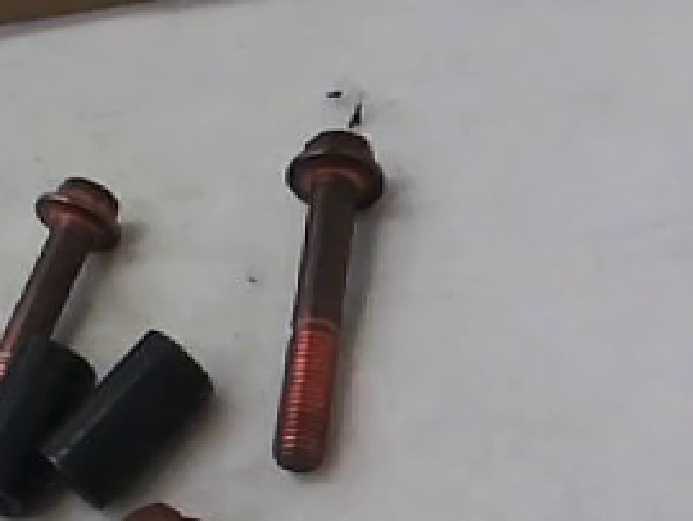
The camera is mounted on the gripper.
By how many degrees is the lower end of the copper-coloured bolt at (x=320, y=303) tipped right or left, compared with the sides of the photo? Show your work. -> Ends: lower (x=297, y=471); upper (x=344, y=131)
Result: left by 8°
